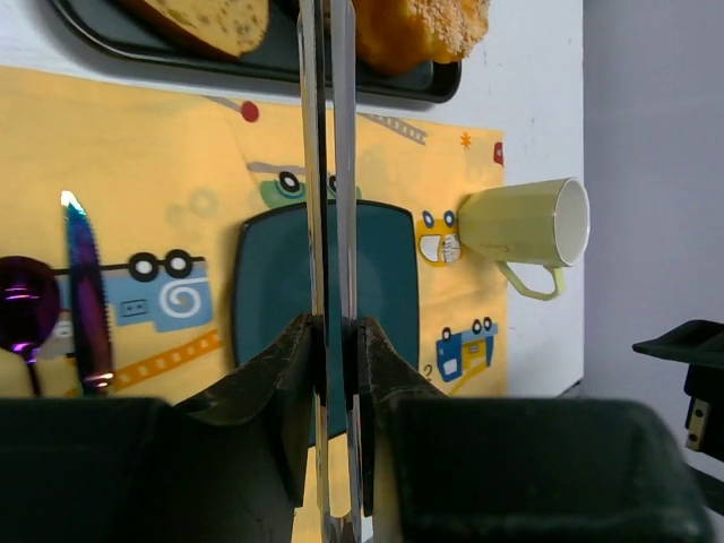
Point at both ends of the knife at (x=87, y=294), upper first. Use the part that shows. (x=76, y=191) and (x=99, y=395)
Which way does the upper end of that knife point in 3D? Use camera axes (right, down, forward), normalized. [-0.04, -0.99, -0.12]
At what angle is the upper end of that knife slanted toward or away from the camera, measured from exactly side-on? toward by 7 degrees
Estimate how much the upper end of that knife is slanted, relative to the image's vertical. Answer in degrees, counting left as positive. 7
